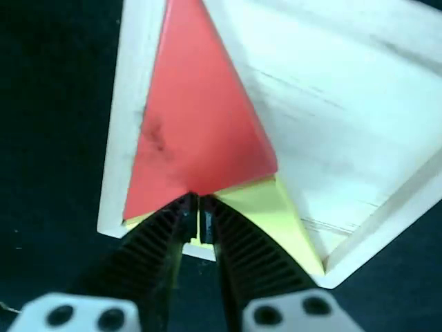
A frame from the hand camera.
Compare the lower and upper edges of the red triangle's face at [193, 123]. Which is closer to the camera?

upper

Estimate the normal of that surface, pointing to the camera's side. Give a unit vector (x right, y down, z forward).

[-0.07, 0.65, -0.76]

